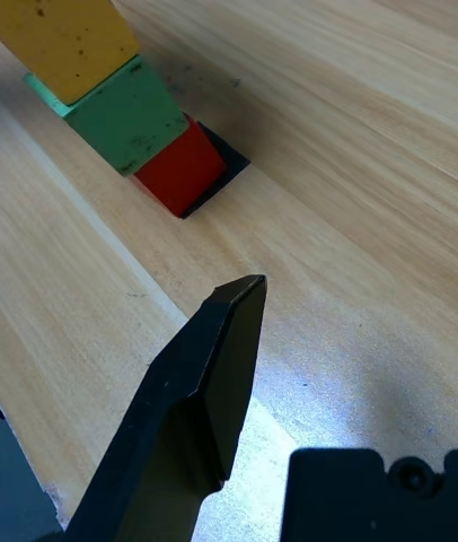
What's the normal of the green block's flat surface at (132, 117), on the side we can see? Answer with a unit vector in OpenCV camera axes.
x=0.57, y=0.54, z=-0.61

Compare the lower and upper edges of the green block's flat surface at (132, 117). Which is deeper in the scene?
Lower.

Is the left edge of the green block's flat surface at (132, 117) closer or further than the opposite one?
Closer.

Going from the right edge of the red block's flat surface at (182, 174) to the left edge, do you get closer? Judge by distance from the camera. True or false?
True.

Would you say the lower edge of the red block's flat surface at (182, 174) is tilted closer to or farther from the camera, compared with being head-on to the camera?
Farther.

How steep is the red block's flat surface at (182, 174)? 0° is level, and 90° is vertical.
88 deg.

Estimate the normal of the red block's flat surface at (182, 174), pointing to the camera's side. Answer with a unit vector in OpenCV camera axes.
x=0.60, y=0.49, z=-0.62

